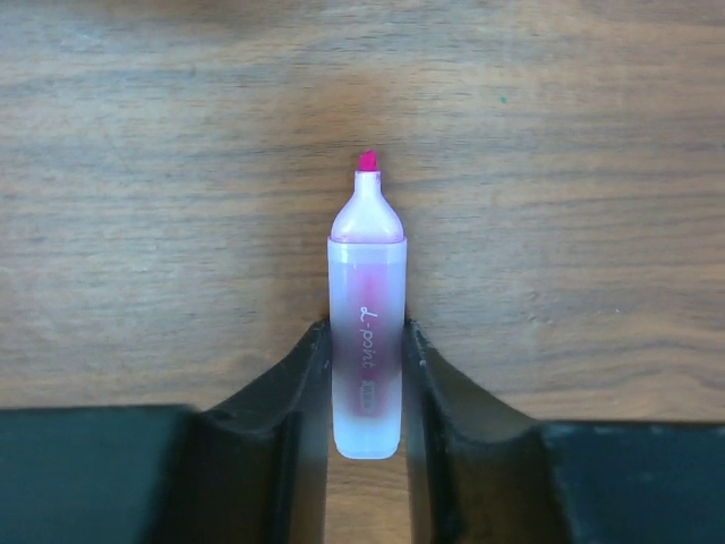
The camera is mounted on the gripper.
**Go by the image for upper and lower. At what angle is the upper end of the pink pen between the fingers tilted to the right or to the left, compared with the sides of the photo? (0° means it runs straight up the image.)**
1° to the right

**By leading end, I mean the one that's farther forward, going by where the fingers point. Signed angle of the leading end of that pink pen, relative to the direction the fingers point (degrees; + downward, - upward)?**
-58

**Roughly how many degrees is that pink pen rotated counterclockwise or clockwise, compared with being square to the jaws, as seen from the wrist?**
1° clockwise

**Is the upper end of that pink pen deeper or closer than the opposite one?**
Closer

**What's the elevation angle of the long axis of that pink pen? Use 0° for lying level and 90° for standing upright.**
1°

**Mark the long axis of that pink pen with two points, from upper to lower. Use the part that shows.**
x=368, y=151 and x=365, y=458

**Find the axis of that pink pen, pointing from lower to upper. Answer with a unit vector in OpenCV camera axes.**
x=0.01, y=-0.95, z=-0.30

